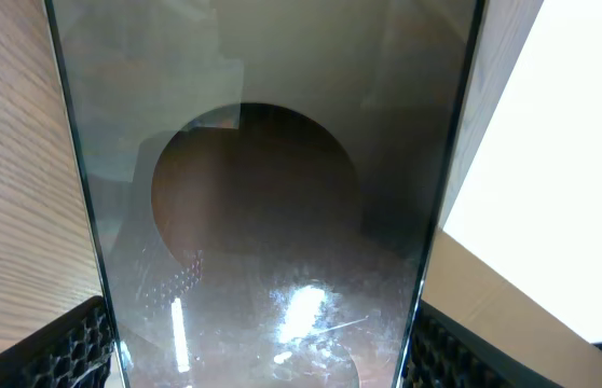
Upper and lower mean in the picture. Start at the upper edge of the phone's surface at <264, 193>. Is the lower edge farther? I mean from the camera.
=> yes
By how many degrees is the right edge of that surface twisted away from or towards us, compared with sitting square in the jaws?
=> 2° towards us
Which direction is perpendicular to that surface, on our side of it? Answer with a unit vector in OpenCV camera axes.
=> [0.07, 0.34, -0.94]
